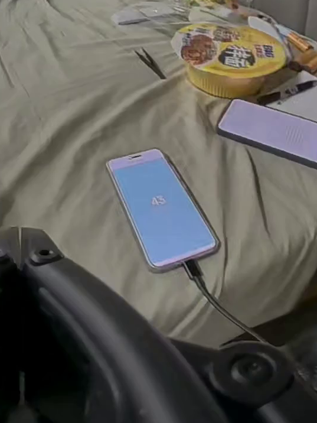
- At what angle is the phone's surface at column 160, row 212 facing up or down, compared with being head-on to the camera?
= 37° up
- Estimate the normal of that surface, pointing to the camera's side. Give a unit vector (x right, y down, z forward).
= [0.10, -0.60, -0.79]
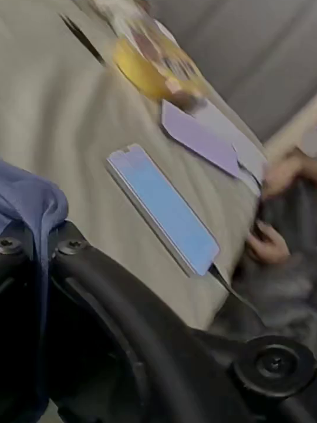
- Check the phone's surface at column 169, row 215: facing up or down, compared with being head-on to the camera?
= Up
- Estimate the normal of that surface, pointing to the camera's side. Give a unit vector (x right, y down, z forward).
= [0.68, -0.50, -0.54]
